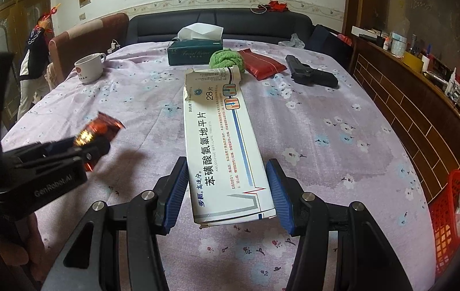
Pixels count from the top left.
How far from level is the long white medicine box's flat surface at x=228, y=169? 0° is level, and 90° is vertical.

17 deg.

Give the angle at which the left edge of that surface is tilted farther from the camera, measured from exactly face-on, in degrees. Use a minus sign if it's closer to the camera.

-1

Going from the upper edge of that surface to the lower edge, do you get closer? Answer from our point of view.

Yes.

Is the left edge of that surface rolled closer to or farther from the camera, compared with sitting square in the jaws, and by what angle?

0 deg.

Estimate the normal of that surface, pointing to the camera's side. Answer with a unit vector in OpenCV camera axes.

x=0.02, y=-0.44, z=-0.90

